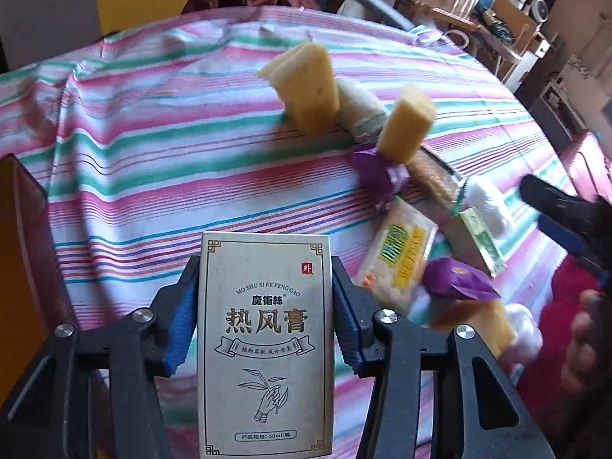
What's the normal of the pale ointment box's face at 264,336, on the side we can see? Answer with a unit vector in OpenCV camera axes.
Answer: [0.15, -0.38, -0.91]
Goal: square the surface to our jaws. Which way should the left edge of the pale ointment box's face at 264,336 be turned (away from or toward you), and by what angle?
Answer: 0°.
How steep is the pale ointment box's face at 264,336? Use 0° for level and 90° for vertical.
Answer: 7°.
